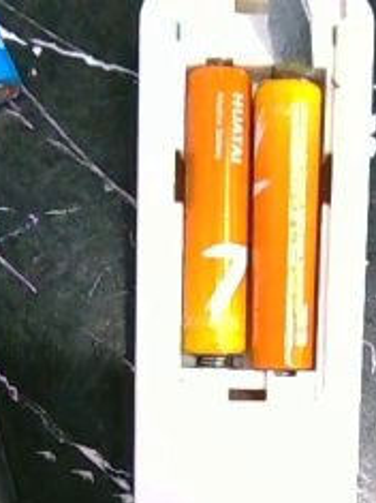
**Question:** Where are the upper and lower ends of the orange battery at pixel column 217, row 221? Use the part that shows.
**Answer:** column 220, row 64 and column 214, row 363

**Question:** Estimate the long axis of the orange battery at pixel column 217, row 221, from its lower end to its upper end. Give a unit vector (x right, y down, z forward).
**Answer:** x=0.03, y=-0.97, z=0.23

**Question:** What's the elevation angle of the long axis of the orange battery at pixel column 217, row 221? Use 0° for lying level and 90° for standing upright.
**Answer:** 2°.

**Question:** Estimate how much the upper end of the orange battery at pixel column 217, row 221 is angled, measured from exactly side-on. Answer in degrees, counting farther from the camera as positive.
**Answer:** 16

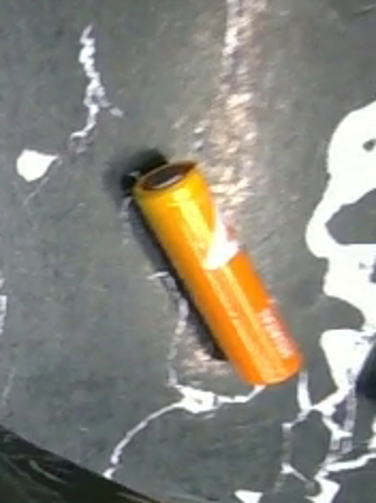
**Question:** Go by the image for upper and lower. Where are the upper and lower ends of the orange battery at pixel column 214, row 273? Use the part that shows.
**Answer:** column 154, row 169 and column 278, row 383

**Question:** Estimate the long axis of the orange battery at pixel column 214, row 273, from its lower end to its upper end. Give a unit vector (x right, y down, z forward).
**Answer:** x=-0.40, y=-0.78, z=-0.49

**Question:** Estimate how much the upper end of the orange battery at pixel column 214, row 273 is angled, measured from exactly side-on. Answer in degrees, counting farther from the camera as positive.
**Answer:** -32

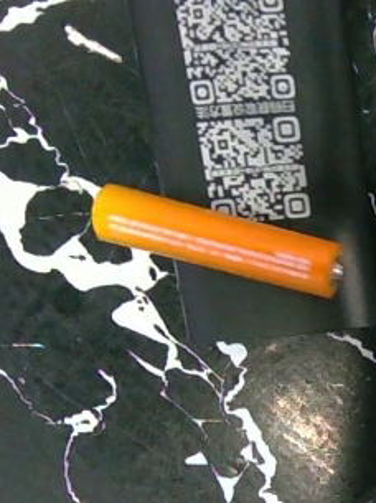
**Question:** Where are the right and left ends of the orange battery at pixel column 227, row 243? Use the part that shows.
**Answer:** column 342, row 274 and column 92, row 207

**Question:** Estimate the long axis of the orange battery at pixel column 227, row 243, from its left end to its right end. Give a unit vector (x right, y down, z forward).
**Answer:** x=0.89, y=0.22, z=-0.39

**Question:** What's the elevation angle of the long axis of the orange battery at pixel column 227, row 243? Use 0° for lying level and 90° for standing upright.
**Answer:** 4°.

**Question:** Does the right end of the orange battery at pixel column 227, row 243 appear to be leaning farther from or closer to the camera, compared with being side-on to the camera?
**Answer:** Closer.

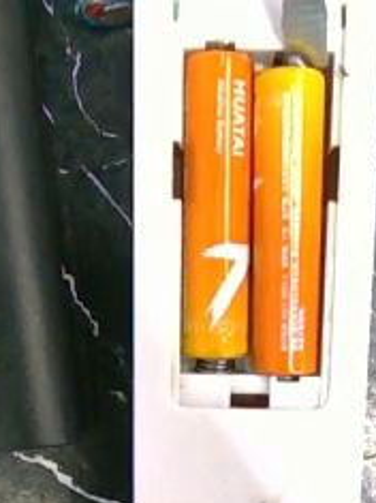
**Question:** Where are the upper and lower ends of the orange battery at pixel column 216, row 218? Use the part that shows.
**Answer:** column 216, row 49 and column 217, row 369

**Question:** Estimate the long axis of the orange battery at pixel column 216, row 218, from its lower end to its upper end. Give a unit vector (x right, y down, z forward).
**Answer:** x=0.00, y=-0.99, z=0.12

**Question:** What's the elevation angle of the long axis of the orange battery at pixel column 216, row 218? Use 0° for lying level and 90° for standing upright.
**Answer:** 1°.

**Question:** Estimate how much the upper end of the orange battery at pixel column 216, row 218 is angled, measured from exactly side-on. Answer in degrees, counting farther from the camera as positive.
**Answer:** 9

